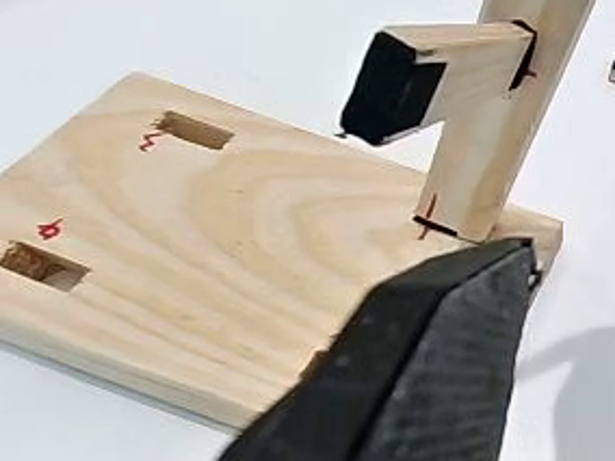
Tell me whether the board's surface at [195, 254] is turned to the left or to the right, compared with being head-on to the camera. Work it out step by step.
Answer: Normal (right, down, forward): (-0.18, -0.60, -0.78)
Result: left
